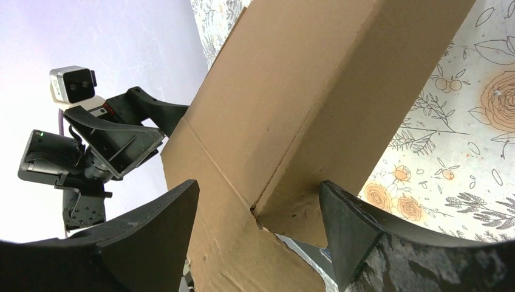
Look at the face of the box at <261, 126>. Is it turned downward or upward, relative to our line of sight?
up
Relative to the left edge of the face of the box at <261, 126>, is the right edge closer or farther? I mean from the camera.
closer
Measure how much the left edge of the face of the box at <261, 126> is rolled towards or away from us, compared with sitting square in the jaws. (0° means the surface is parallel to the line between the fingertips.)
48° away
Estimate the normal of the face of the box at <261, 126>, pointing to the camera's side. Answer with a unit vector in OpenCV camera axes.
[-0.76, -0.40, -0.51]
